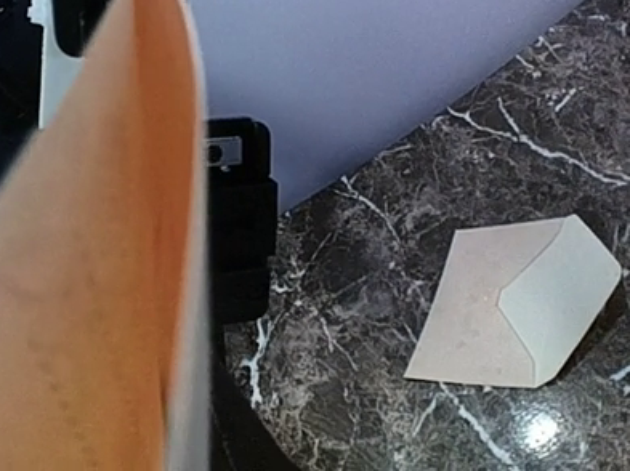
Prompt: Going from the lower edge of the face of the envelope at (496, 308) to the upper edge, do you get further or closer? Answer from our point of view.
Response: further

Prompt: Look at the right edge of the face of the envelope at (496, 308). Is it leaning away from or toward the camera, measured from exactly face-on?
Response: toward the camera

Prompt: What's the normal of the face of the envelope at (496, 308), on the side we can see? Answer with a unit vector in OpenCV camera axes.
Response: [-0.44, -0.67, -0.60]

